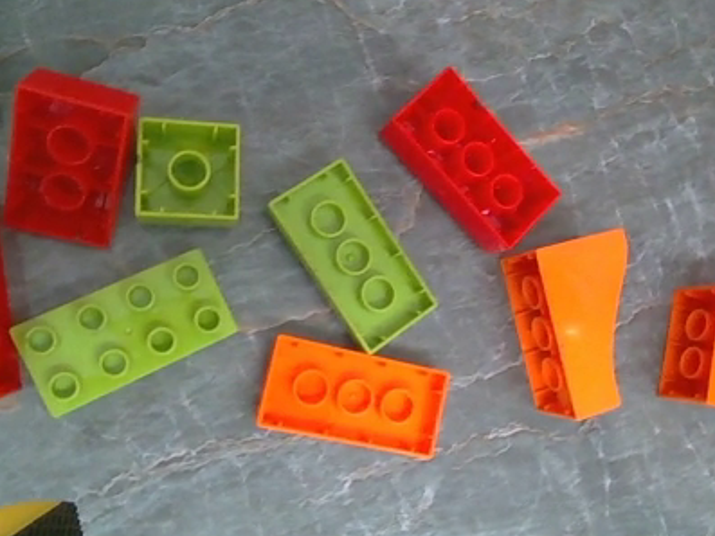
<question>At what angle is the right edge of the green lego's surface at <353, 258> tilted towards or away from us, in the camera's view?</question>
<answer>Away from us by 12°</answer>
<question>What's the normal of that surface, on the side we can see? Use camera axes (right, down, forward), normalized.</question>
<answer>x=0.21, y=-0.07, z=-0.98</answer>
